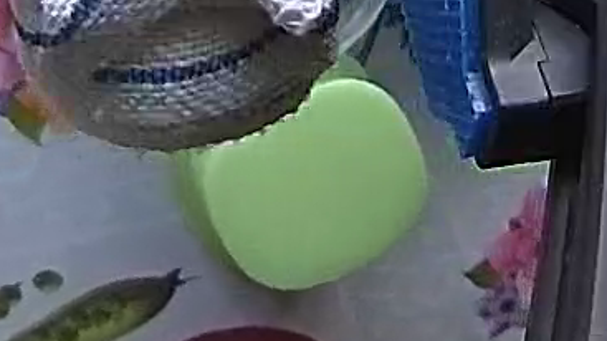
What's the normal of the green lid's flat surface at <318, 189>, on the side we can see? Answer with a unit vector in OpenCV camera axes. x=0.31, y=0.28, z=-0.91
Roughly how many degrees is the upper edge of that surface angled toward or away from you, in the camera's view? toward by 18°
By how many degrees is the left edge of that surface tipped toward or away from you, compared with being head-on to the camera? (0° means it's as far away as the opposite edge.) toward by 20°
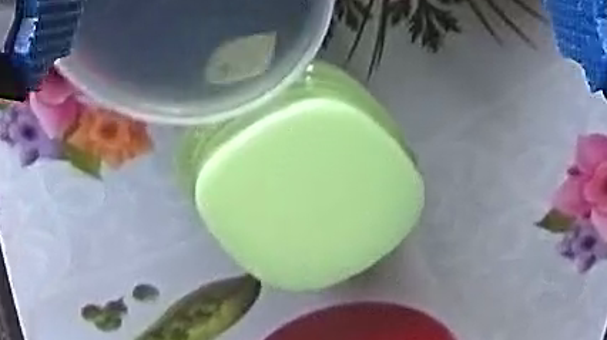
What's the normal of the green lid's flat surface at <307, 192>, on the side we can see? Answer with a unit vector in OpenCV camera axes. x=0.12, y=0.29, z=-0.95
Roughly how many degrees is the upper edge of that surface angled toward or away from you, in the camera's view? toward by 19°
